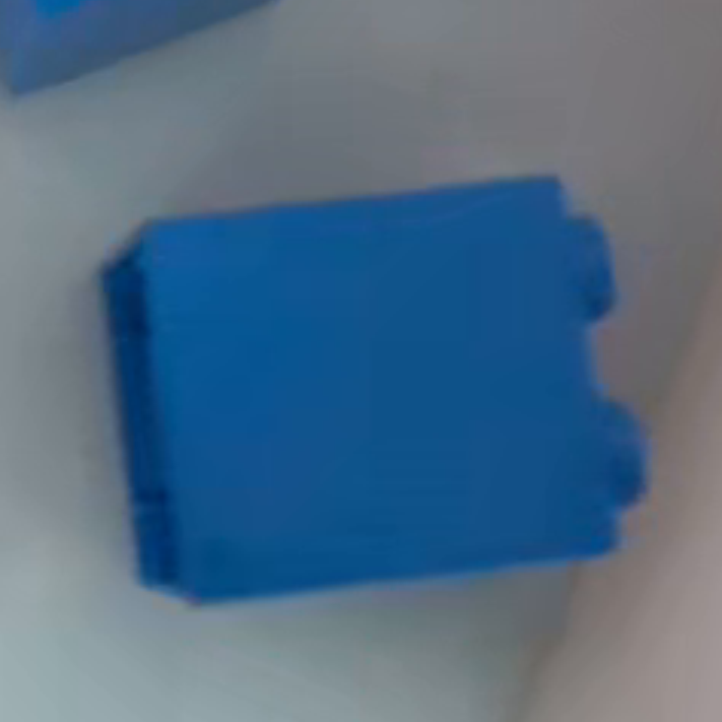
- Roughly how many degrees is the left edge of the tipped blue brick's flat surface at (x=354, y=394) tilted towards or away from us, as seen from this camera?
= Towards by 14 deg.
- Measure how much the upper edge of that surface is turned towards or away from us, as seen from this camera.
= Away by 2 deg.
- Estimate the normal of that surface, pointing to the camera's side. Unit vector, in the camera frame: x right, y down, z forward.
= [0.24, -0.05, -0.97]
